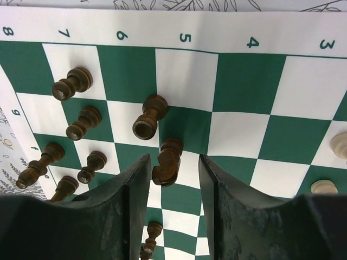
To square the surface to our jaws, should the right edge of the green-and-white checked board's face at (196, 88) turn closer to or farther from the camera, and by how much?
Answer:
Turn it 10 degrees farther from the camera.
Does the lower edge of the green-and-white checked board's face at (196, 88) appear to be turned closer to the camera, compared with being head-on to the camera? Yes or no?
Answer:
No.
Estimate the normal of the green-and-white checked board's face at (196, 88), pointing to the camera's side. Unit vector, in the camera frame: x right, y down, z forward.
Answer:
x=-0.17, y=0.54, z=-0.82
